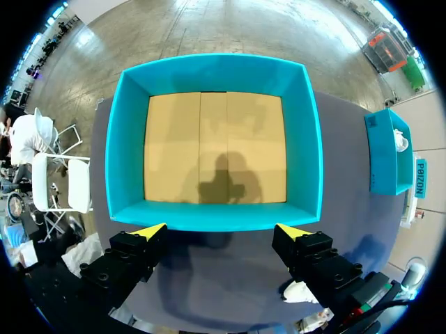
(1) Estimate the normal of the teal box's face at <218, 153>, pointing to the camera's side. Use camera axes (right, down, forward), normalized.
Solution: (0.02, -0.02, -1.00)
